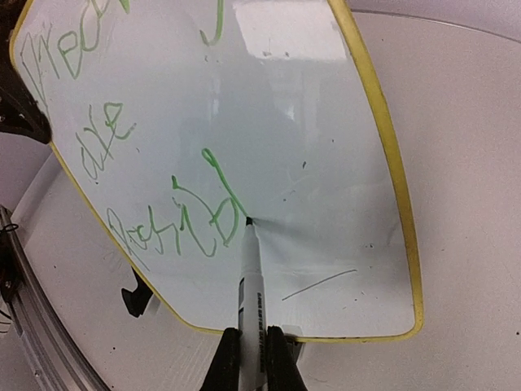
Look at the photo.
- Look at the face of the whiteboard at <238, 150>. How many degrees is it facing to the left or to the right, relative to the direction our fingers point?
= 21° left
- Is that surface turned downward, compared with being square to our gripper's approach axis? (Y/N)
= Y
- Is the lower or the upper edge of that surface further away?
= Lower
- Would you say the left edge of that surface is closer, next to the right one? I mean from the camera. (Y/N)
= N
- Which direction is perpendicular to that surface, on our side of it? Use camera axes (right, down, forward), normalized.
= [-0.34, 0.54, -0.77]
